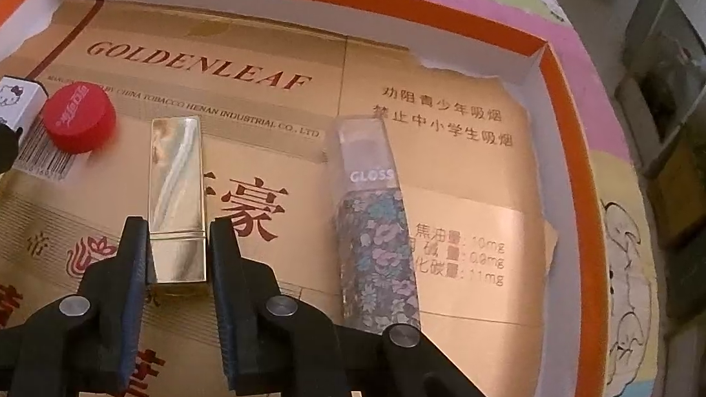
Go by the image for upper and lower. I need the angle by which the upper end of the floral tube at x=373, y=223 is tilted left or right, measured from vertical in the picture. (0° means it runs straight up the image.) Left by 6 degrees.
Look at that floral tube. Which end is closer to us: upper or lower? The lower end.
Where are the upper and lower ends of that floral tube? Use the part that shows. x=356, y=114 and x=380, y=333
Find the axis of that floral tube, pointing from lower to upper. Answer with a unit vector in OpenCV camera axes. [-0.12, -0.91, 0.39]
